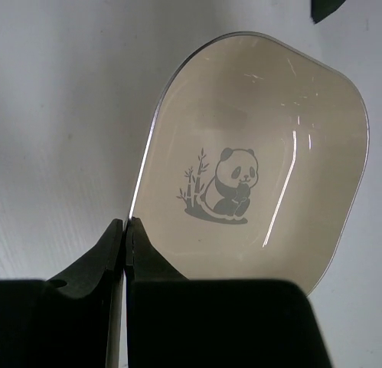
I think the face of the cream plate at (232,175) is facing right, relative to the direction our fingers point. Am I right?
Yes.
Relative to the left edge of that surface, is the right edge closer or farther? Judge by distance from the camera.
Farther.
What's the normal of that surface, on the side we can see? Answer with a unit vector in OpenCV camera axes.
x=0.37, y=0.17, z=-0.91
